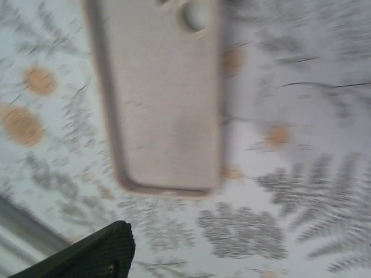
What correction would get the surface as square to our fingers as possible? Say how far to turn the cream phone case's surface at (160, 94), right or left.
Turn it right by 2 degrees

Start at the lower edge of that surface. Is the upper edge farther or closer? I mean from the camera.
Closer

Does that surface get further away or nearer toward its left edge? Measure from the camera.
Further away

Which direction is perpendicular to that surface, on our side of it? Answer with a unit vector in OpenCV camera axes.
x=-0.29, y=0.30, z=-0.91

